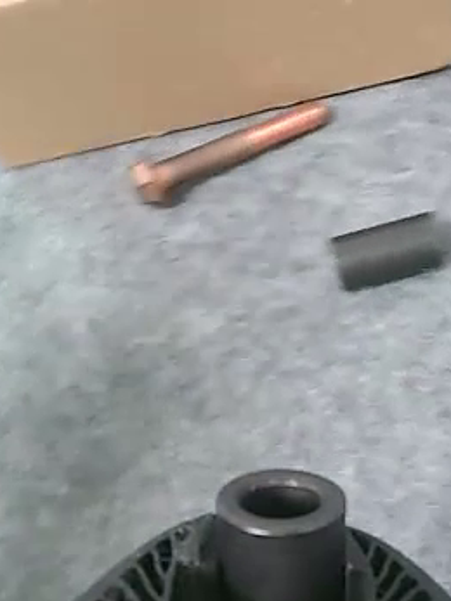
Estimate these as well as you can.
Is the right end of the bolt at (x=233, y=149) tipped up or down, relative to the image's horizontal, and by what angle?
Up by 23°.
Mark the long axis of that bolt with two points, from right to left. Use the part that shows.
(x=329, y=109) and (x=138, y=189)
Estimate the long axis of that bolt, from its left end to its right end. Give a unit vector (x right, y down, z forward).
(0.91, -0.40, 0.02)
